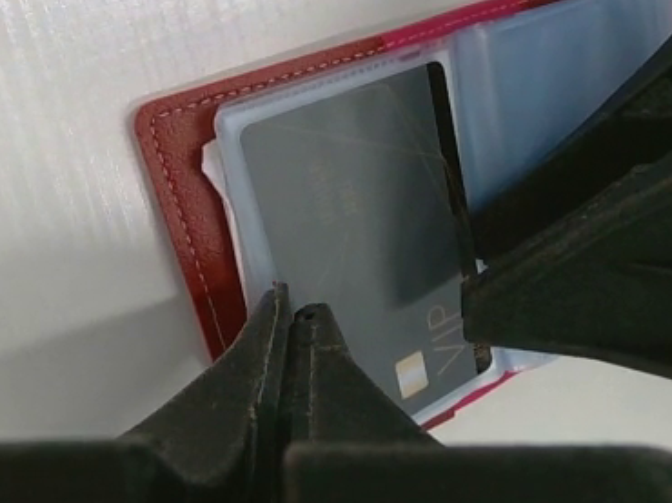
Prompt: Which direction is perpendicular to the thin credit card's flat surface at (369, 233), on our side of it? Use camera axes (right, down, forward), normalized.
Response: (0.46, 0.21, -0.86)

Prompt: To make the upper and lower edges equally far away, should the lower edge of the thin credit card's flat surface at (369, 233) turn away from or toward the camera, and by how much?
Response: Turn it toward the camera by 12°.

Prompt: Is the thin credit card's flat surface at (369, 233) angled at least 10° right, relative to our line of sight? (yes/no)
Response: Yes.

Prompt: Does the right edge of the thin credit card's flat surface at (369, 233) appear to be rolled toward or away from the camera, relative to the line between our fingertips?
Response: Away.

